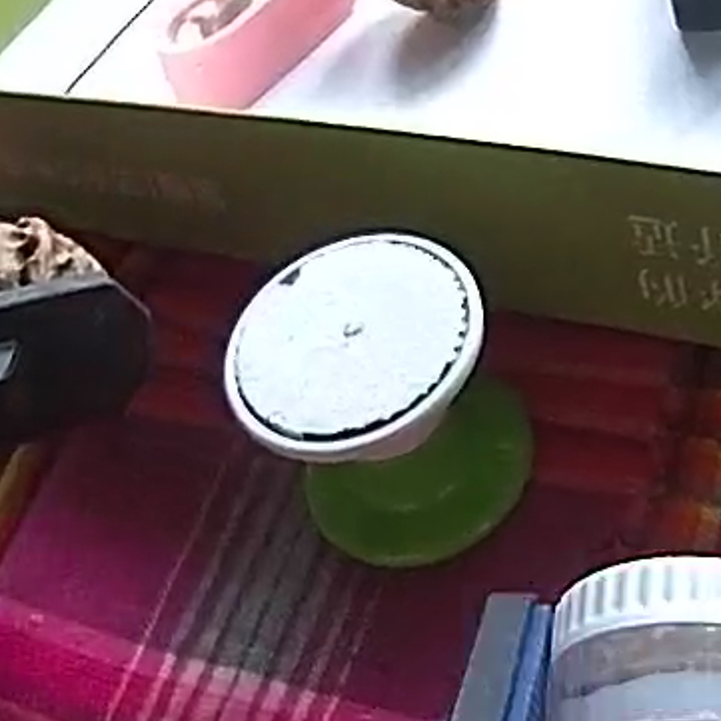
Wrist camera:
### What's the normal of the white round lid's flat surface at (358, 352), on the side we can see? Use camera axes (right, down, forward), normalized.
(-0.34, -0.59, -0.73)

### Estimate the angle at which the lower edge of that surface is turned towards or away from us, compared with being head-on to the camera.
Towards us by 39°.

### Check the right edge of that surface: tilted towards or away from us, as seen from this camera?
Towards us.

